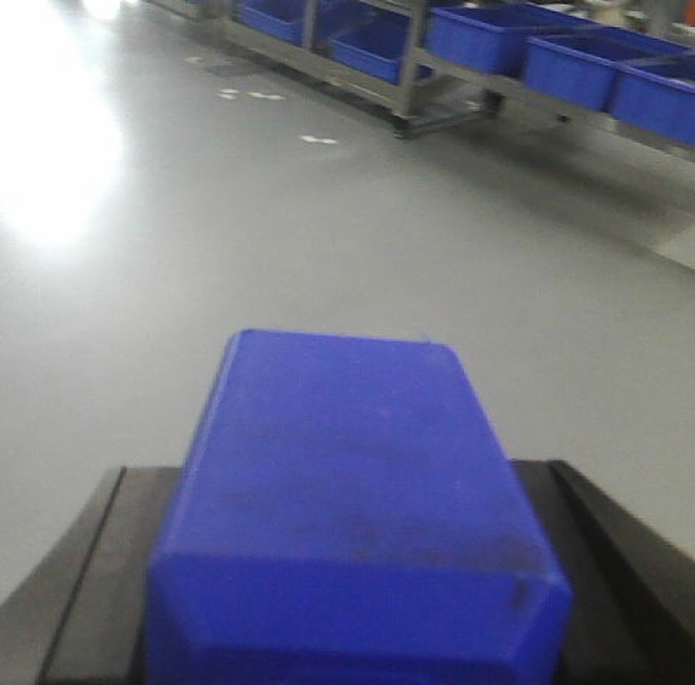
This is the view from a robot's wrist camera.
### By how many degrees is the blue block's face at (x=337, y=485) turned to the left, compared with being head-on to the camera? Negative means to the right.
-7

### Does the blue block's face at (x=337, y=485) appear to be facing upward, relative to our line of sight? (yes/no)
Yes

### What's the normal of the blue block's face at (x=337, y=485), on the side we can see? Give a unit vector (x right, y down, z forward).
[0.08, -0.90, -0.42]

